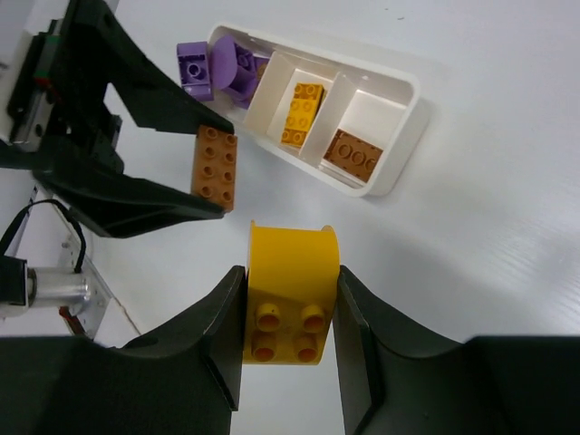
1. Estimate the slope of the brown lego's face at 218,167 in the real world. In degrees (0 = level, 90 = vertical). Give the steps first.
Normal (right, down, forward): [0.51, -0.26, -0.82]
Up: [-0.59, -0.11, -0.80]
Result: 67 degrees
